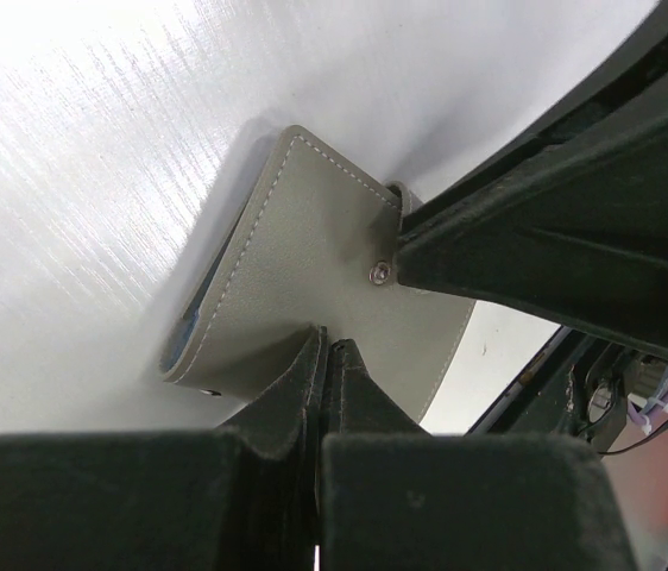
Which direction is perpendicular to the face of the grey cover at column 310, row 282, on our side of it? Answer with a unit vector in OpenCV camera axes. x=0.53, y=0.24, z=-0.81
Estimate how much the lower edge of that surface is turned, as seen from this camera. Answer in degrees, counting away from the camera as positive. 16
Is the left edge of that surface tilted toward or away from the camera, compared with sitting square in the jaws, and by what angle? Toward by 35 degrees.
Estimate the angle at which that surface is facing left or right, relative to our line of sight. Right by 31 degrees.
